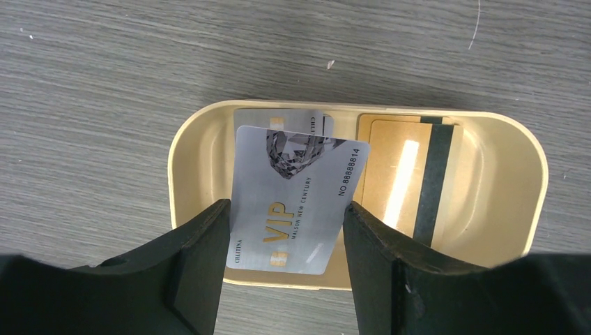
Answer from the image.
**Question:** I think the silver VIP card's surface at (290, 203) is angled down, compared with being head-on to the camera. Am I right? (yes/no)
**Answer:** Yes

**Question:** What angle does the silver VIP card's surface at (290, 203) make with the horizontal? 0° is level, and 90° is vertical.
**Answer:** 19 degrees

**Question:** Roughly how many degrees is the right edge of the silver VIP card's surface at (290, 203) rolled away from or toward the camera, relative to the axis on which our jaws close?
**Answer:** Toward by 1 degree

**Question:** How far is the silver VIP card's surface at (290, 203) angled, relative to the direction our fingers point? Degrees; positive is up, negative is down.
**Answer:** 17

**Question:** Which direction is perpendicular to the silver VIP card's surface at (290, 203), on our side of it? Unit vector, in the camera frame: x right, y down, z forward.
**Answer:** x=0.00, y=0.54, z=-0.84

